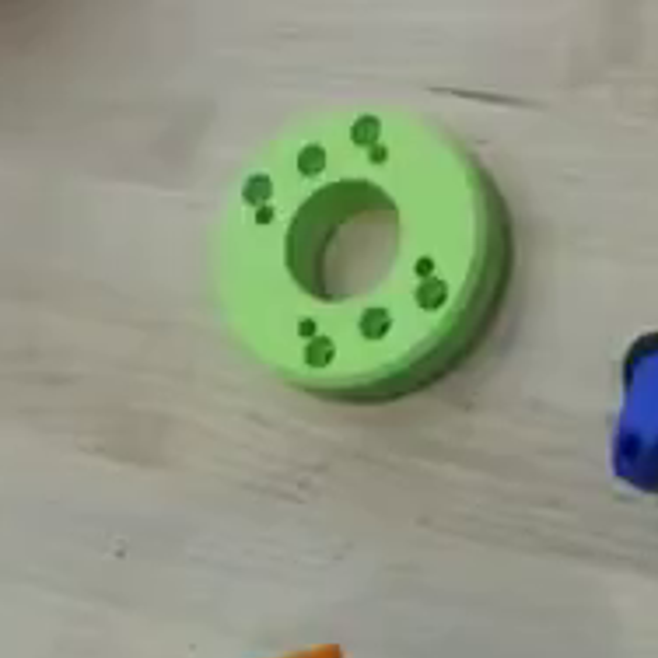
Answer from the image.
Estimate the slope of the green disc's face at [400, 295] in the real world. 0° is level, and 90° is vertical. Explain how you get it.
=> Normal (right, down, forward): [-0.45, -0.31, -0.84]
Up: [-0.46, -0.31, -0.83]
Result: 1 degree
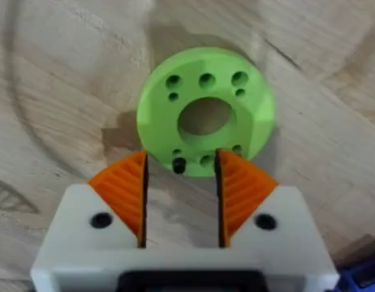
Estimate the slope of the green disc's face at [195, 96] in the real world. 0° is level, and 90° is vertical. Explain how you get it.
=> Normal (right, down, forward): [0.07, 0.53, -0.84]
Up: [0.07, 0.53, -0.85]
Result: 0 degrees
